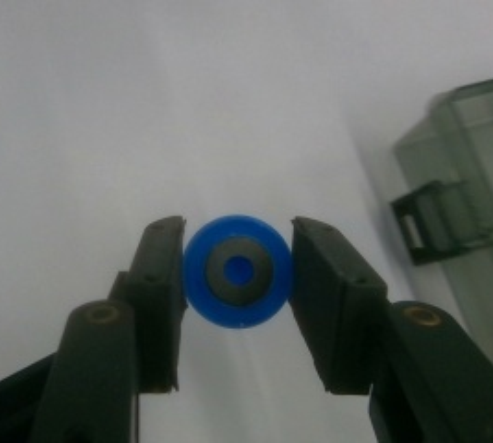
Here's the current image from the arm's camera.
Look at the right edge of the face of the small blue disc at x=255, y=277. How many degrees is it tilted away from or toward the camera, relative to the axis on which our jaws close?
3 degrees toward
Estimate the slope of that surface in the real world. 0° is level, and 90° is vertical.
14 degrees
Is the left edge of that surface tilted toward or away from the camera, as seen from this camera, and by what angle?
6 degrees toward
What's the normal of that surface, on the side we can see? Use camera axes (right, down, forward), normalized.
(0.07, -0.02, -1.00)
